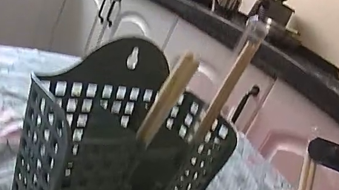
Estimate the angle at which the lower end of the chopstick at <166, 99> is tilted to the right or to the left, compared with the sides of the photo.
to the left by 31°
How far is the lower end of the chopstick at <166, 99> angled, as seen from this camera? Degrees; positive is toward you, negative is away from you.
-47
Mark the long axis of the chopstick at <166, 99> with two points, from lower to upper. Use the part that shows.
<139, 144> and <193, 54>
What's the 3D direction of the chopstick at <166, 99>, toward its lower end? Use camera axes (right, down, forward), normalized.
(-0.36, 0.61, 0.70)
